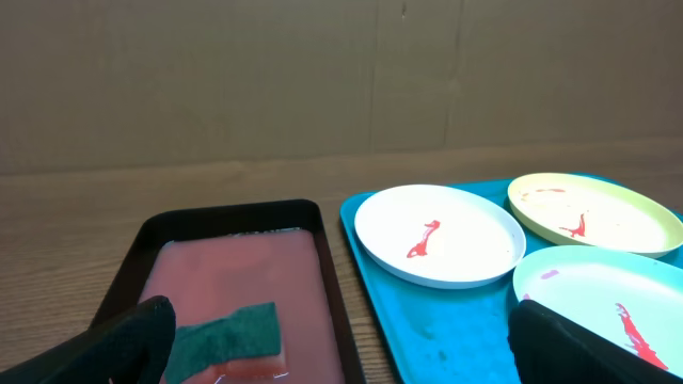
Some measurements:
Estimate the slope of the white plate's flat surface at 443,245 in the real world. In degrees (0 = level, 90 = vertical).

3°

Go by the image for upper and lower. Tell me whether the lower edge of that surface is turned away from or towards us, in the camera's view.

Towards

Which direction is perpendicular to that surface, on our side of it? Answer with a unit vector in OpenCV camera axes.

[0.01, -0.85, -0.52]

